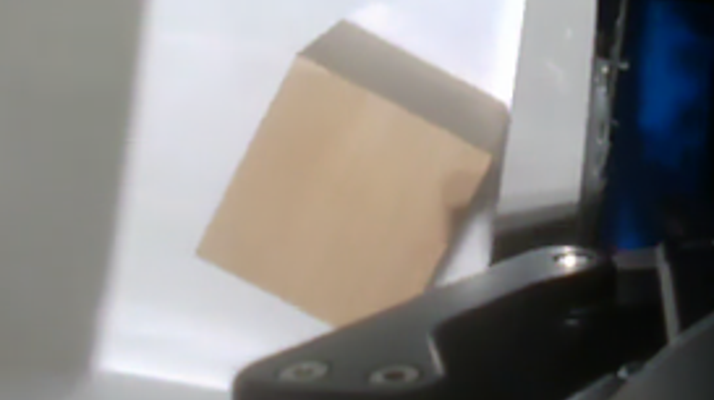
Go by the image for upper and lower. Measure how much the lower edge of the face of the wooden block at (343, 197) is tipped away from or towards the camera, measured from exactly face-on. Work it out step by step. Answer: Normal (right, down, forward): (-0.17, 0.29, -0.94)
Result: away from the camera by 17°
